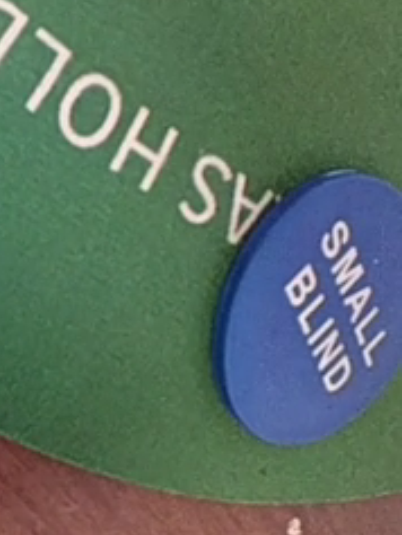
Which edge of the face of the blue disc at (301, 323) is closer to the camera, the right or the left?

Left.

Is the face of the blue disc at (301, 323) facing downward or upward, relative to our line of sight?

Down.

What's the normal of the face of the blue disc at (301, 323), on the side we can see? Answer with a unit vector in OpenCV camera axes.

x=0.52, y=0.29, z=-0.81

